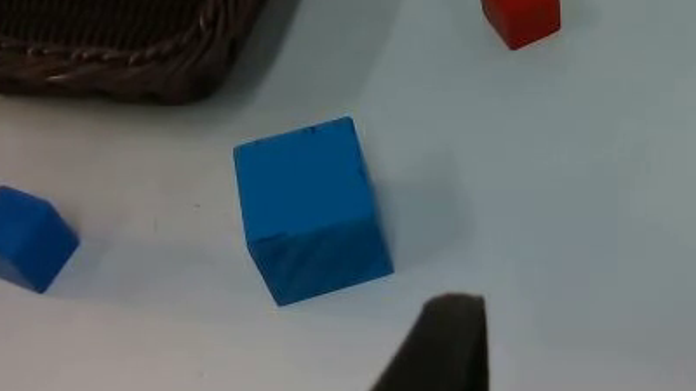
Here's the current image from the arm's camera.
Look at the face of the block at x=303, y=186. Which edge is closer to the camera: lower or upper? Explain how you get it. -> Normal (right, down, forward): [-0.18, -0.56, -0.81]
Result: The lower edge
